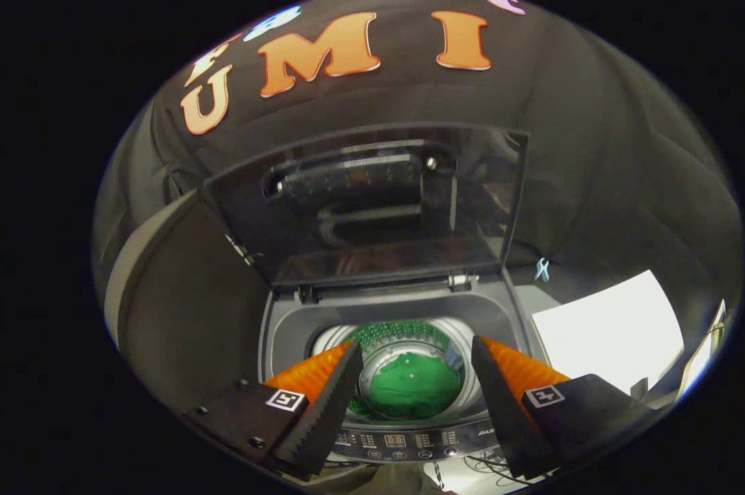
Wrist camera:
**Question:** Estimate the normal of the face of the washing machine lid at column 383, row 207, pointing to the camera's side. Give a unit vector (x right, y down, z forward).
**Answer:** [-0.02, 0.64, -0.77]

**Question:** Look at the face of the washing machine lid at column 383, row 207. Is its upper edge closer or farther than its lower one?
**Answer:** closer

